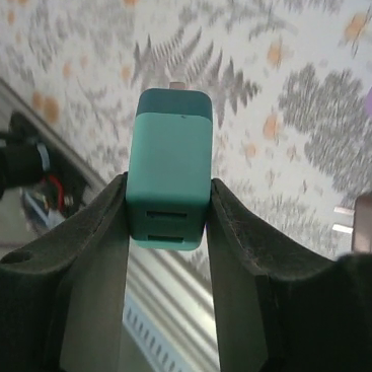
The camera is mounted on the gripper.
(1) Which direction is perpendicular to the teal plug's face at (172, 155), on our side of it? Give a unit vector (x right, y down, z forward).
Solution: x=0.10, y=-0.33, z=-0.94
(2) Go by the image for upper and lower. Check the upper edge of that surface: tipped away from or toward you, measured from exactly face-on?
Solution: away
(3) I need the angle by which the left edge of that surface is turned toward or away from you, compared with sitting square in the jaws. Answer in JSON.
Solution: {"direction": "toward", "degrees": 4}
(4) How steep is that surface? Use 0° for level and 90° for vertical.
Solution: 56°
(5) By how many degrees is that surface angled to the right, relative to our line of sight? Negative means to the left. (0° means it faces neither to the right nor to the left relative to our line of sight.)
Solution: 4
